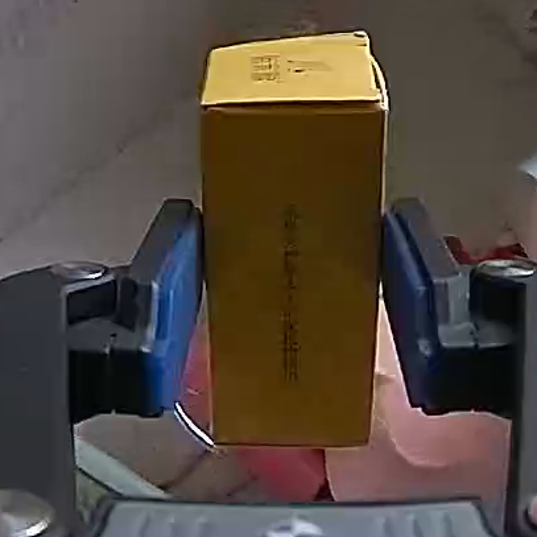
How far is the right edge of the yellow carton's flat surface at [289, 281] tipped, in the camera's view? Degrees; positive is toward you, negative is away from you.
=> 4
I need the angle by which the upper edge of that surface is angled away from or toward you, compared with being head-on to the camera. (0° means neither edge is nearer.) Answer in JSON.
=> {"direction": "toward", "degrees": 27}
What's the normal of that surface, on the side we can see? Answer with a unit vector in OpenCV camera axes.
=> x=-0.08, y=0.44, z=-0.89
